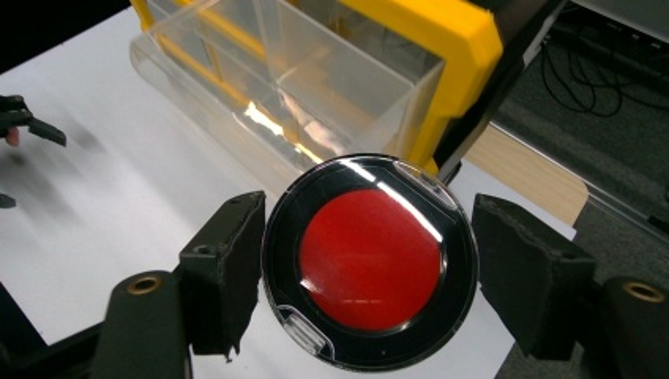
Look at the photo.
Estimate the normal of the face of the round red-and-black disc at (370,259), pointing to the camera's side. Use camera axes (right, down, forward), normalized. [-0.04, -0.29, -0.96]
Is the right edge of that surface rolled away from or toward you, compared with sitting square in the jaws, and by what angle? 3° toward me
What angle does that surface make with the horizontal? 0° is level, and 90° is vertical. 10°
